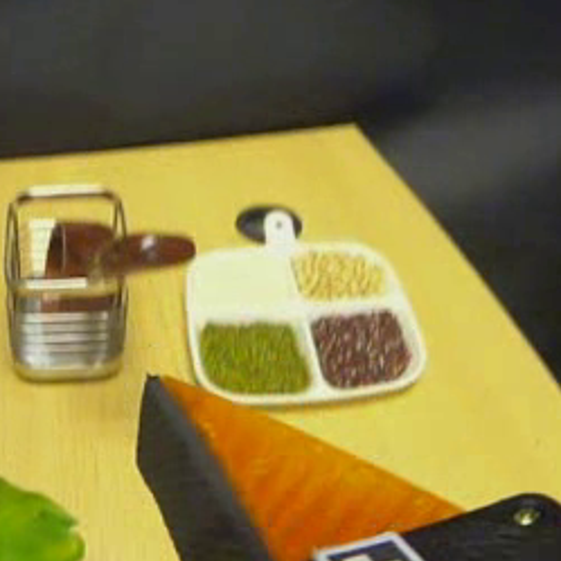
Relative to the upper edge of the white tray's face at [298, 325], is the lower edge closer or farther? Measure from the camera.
closer

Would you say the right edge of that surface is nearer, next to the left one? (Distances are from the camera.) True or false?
false

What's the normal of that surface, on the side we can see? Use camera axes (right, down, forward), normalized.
x=0.11, y=-0.68, z=-0.72

